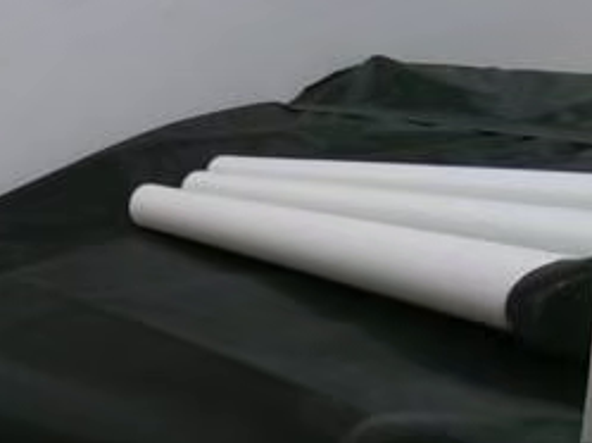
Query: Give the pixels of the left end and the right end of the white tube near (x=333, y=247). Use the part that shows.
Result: (x=131, y=200) and (x=545, y=297)
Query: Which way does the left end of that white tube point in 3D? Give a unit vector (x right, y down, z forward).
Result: x=-0.72, y=-0.17, z=0.67
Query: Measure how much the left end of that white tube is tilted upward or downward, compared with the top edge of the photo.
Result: 13° up
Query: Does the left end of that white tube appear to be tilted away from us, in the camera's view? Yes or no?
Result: Yes
